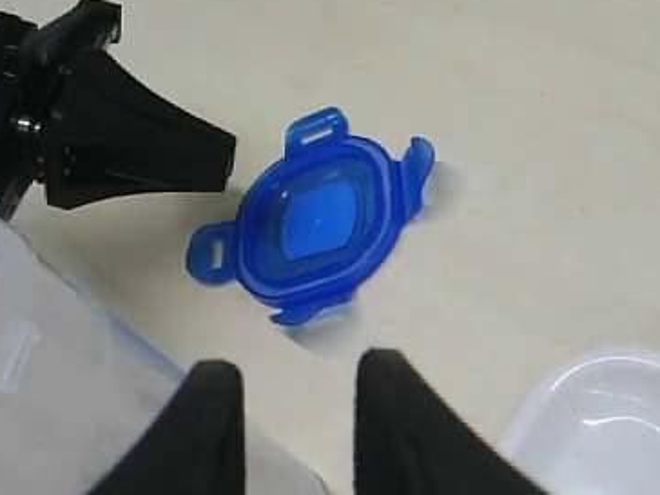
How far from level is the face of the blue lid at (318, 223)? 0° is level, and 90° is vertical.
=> 2 degrees
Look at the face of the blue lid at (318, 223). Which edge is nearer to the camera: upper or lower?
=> lower
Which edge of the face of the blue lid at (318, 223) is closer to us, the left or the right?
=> right
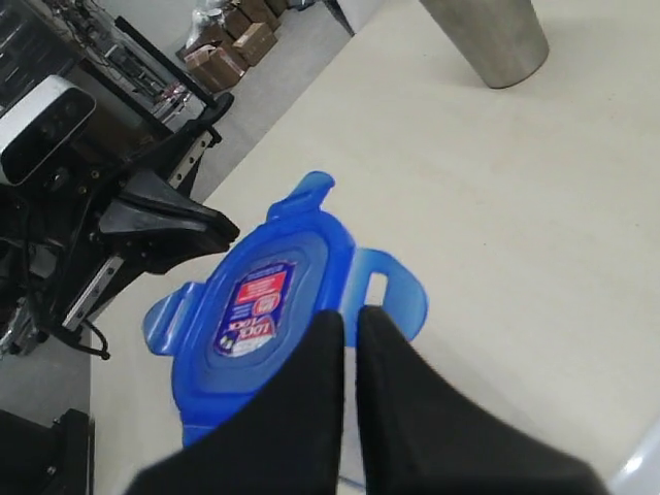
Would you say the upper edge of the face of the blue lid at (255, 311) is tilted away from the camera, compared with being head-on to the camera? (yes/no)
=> yes
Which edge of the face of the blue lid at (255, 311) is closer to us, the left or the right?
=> right
